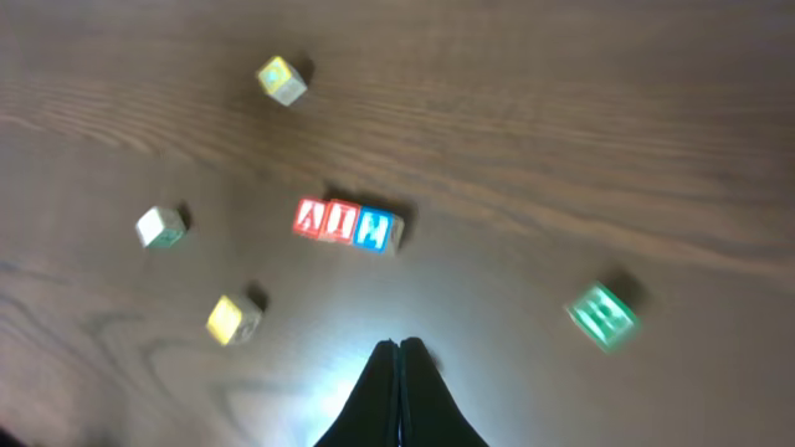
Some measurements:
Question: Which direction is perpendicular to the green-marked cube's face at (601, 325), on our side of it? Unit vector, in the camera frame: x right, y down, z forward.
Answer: x=-0.36, y=-0.14, z=-0.92

